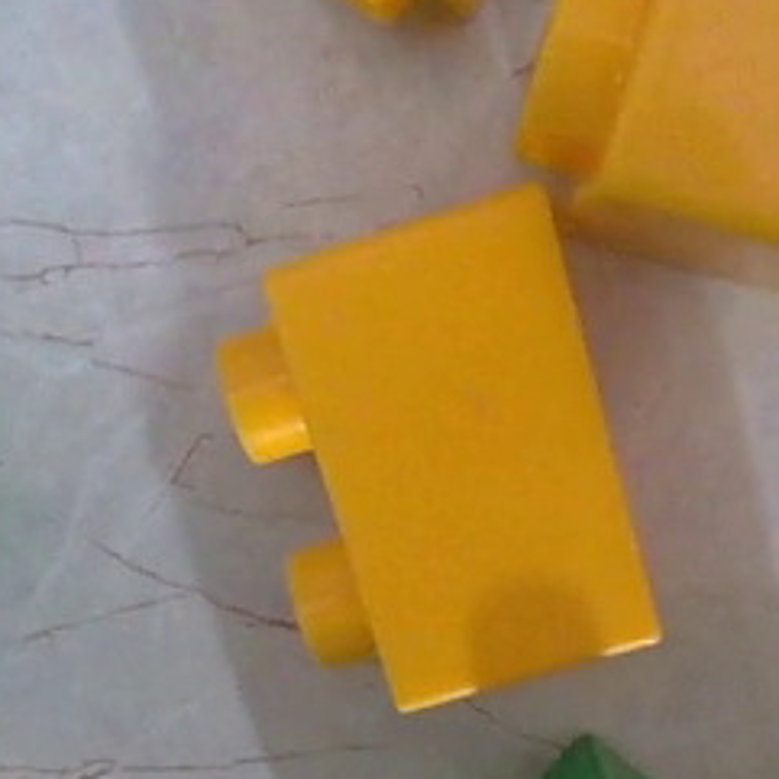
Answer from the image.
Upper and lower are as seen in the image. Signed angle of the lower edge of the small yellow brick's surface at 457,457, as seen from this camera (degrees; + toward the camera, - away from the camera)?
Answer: -6
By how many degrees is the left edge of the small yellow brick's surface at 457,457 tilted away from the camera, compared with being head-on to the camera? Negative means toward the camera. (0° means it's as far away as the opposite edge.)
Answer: 0
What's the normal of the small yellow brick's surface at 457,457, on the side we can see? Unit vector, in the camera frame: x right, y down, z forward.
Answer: [-0.05, 0.06, -1.00]
